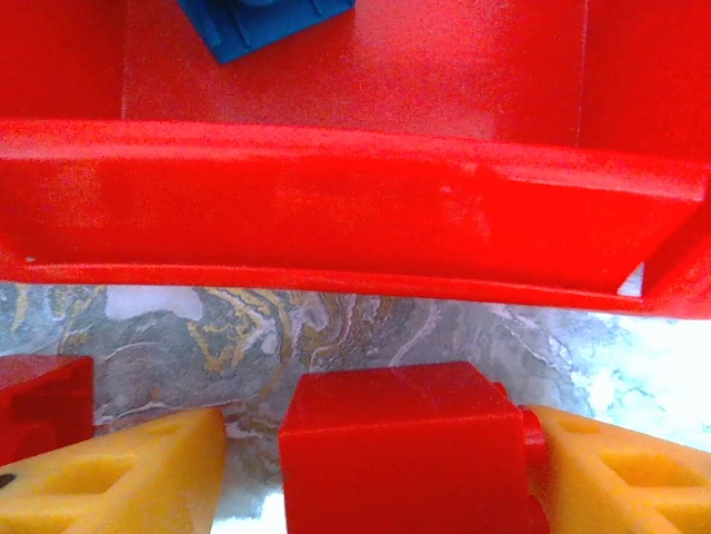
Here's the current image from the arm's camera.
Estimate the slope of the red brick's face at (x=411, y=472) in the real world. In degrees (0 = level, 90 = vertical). 4°.
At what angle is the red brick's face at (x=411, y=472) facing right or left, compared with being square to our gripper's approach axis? 3° right.
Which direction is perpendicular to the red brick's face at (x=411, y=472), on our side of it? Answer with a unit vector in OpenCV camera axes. (0.02, 0.01, -1.00)
